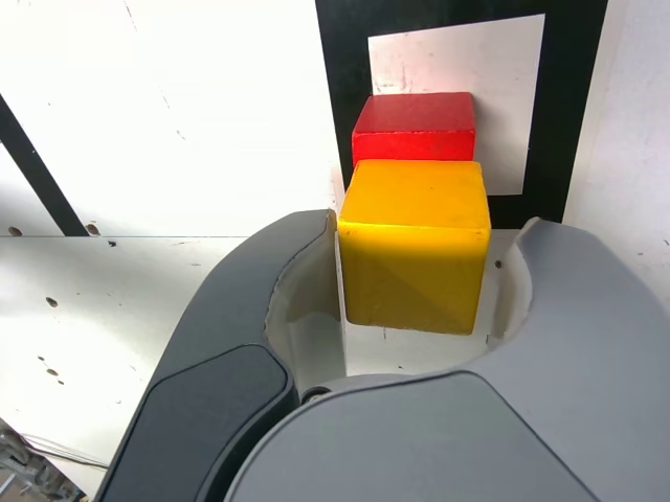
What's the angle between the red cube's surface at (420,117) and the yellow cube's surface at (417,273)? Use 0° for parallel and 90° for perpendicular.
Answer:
82 deg
